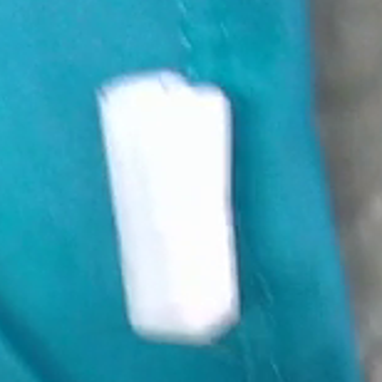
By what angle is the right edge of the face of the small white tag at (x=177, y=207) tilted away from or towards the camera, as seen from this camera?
2° away.
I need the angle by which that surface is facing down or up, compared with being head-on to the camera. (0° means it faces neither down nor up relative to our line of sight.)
8° down.
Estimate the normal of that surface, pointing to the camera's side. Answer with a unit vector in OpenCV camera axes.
[0.04, 0.13, -0.99]
